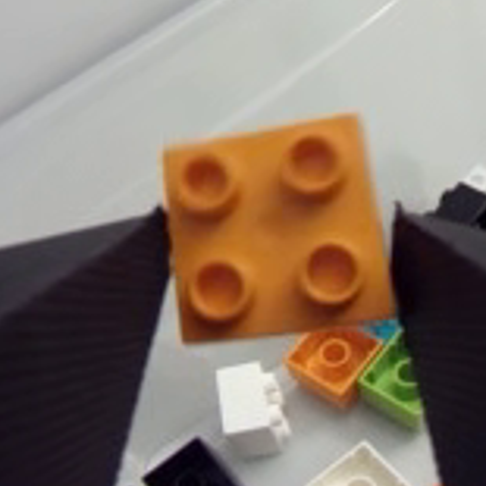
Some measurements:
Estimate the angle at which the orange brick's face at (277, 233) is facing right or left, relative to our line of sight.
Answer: 3° left
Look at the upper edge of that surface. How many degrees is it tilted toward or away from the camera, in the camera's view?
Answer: 5° away
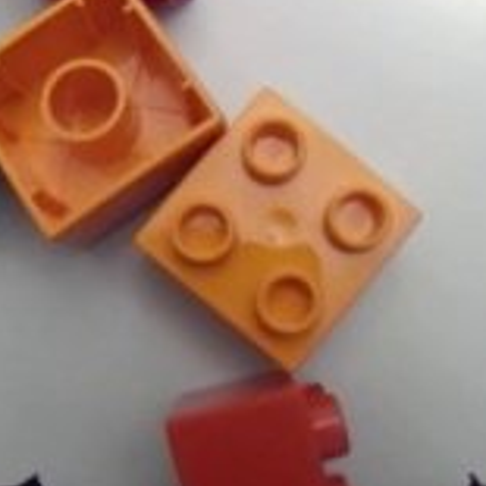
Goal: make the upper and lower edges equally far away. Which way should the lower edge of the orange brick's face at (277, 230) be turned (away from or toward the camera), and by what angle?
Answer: turn it 8° away from the camera
